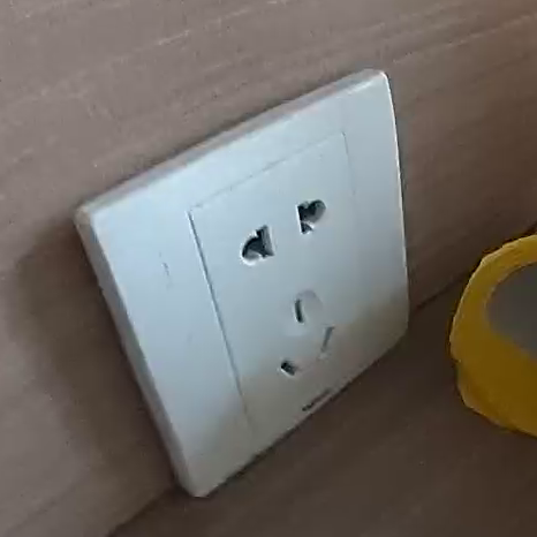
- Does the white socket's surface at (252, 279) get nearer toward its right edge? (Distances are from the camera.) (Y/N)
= N
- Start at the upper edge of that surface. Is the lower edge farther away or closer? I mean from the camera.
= farther away
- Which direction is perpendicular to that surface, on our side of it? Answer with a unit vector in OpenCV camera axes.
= [0.63, 0.30, -0.71]
